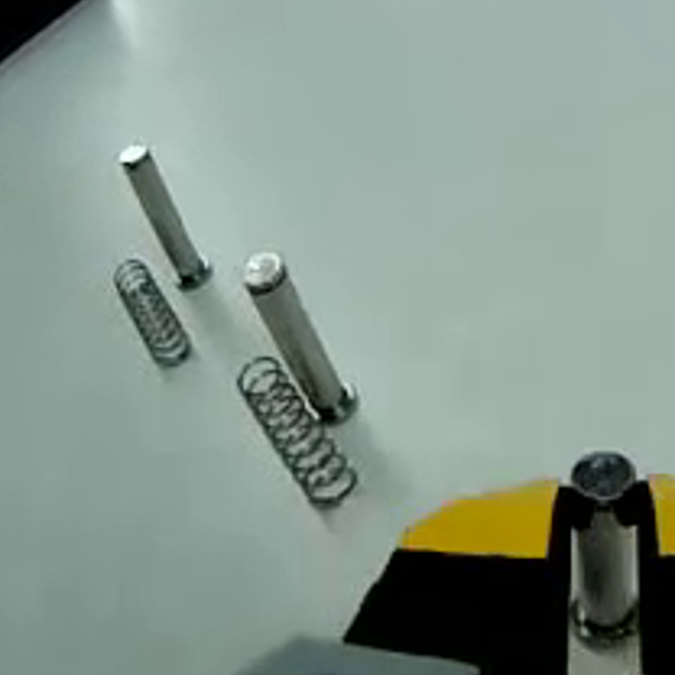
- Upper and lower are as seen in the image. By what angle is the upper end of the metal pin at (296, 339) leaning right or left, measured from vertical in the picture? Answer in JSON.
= {"direction": "left", "degrees": 28}
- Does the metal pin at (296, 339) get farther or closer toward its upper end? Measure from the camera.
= Closer
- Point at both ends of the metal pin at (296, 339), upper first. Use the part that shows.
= (254, 256) and (341, 420)
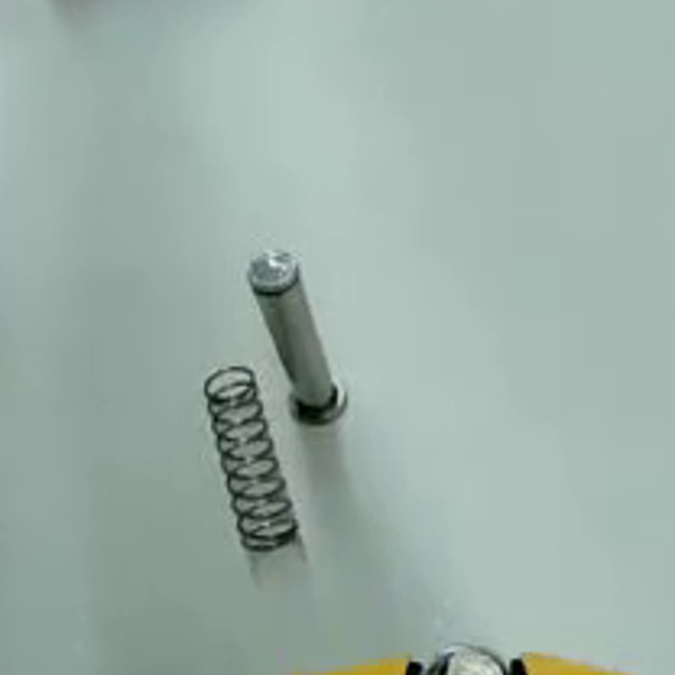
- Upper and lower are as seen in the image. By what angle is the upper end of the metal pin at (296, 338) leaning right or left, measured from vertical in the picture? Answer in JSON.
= {"direction": "left", "degrees": 19}
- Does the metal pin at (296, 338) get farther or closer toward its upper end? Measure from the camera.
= Closer
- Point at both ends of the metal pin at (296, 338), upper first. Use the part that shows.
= (267, 253) and (326, 423)
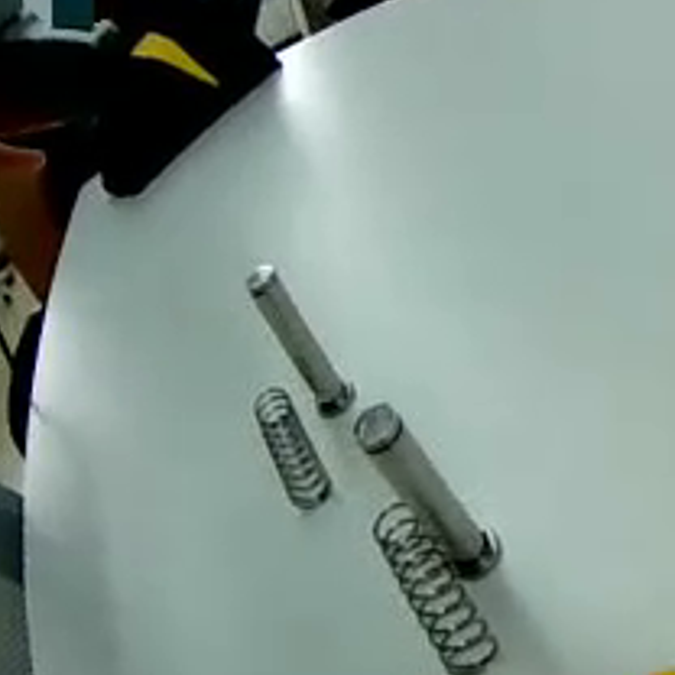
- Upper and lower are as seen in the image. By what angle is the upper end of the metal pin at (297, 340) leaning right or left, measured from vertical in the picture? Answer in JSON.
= {"direction": "left", "degrees": 33}
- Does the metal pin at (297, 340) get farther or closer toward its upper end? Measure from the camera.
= Closer
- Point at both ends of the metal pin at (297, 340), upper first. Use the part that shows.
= (254, 270) and (345, 408)
